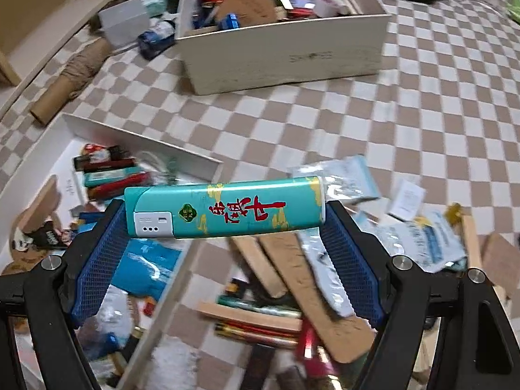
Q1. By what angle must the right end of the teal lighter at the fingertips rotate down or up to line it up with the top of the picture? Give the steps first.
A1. Ends: right (326, 200); left (125, 217)
Result: turn it 5 deg down

